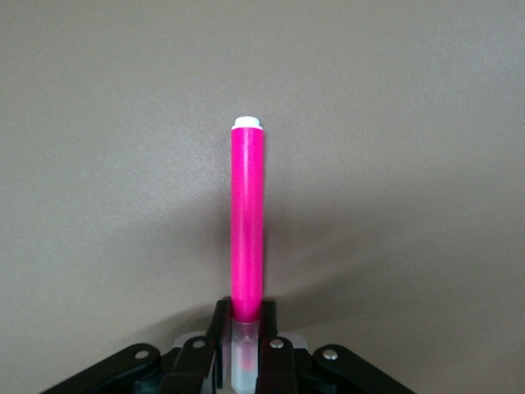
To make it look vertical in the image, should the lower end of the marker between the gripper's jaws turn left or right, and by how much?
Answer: 0 degrees.
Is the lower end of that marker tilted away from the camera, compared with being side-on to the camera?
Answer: Yes.
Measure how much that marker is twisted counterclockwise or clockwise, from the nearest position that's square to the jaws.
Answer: 2 degrees clockwise.
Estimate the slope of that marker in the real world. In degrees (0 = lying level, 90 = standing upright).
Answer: 7 degrees.
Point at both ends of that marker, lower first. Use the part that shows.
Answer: (245, 393) and (247, 116)
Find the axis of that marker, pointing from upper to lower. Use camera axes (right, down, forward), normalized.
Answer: (-0.01, 0.99, 0.13)
